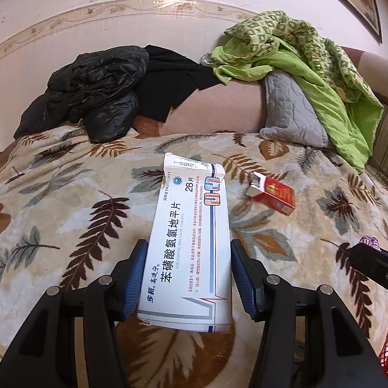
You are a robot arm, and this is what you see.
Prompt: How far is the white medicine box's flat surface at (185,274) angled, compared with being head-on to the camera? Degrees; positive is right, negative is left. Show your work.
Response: Normal (right, down, forward): [0.05, -0.68, -0.73]
Result: 1

